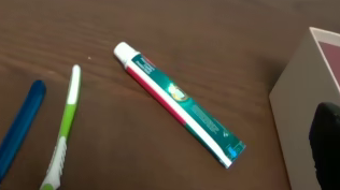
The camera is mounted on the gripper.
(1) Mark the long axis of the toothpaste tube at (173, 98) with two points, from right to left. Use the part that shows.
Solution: (236, 157) and (117, 46)
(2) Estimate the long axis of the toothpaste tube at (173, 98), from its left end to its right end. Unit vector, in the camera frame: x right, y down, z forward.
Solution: [0.72, 0.65, -0.23]
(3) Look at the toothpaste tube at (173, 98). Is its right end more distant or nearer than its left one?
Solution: Nearer
